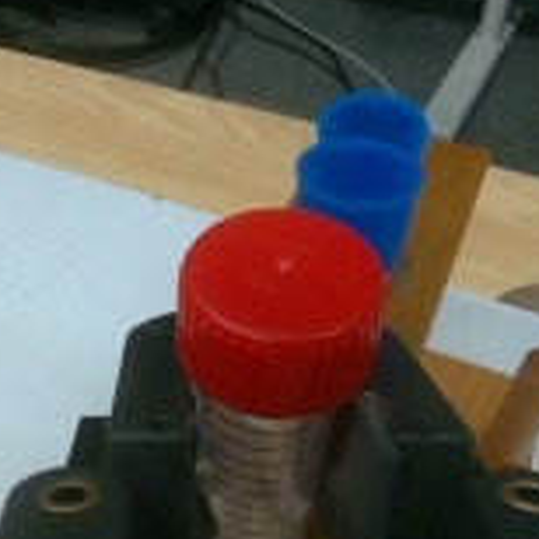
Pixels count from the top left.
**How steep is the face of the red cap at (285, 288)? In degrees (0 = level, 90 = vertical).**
4°.

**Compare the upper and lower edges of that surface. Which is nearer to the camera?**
The lower edge.

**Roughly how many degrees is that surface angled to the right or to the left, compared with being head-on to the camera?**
To the right by 6°.

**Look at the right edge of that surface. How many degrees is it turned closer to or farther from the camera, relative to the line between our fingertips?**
Closer to the camera by 2°.

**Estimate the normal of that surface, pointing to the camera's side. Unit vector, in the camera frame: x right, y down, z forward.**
[0.06, -0.67, -0.74]

